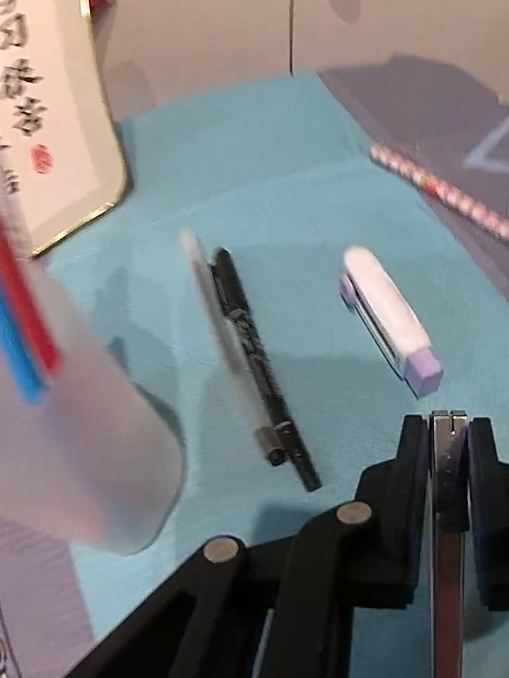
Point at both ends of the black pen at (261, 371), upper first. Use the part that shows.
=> (216, 249) and (316, 489)
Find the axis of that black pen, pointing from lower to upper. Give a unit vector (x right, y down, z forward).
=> [-0.31, -0.76, 0.57]
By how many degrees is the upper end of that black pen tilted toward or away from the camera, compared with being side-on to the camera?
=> Away by 33°
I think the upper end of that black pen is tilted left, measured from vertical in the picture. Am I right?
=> Yes
